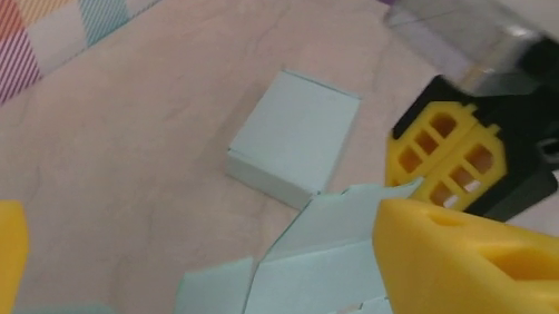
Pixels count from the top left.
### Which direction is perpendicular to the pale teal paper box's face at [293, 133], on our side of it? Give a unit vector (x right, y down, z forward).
x=0.13, y=-0.58, z=-0.80

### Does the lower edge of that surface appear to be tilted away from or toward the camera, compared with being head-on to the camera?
Toward the camera

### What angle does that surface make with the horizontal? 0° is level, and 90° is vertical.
1°

